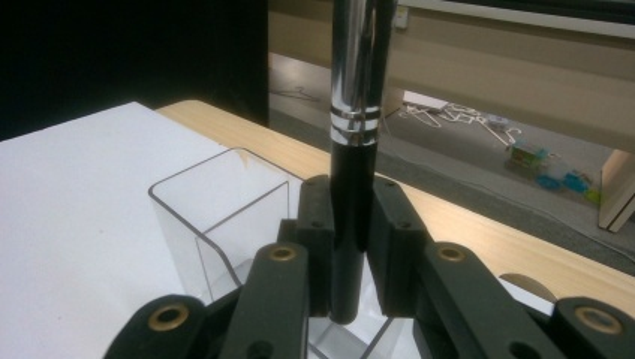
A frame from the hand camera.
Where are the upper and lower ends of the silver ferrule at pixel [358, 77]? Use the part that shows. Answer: [364, 0] and [353, 145]
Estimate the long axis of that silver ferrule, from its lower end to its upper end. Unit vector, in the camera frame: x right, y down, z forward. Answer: x=0.01, y=-0.84, z=-0.54
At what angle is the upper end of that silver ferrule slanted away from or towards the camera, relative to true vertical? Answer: 1° away from the camera
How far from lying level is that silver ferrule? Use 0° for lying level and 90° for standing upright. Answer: 85°
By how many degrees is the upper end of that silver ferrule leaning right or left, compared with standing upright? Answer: 5° left
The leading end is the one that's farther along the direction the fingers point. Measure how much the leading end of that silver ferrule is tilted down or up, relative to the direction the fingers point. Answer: 74° down
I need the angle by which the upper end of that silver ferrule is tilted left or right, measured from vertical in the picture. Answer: 4° right
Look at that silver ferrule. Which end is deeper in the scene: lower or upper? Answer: the lower end
